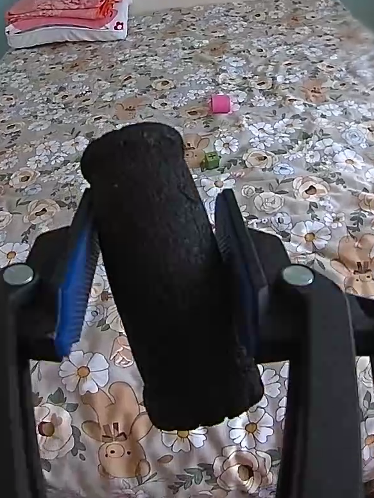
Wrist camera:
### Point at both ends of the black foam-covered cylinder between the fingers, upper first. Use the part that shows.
x=124, y=126 and x=215, y=424

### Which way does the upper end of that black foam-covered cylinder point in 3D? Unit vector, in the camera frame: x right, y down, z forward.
[-0.29, -0.95, 0.06]

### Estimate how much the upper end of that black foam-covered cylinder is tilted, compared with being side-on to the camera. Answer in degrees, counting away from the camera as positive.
0

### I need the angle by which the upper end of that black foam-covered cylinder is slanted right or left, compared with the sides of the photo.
17° left

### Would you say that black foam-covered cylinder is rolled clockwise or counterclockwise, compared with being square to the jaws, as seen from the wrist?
counterclockwise

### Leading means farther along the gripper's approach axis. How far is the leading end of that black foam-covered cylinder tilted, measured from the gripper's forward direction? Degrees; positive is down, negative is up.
-49

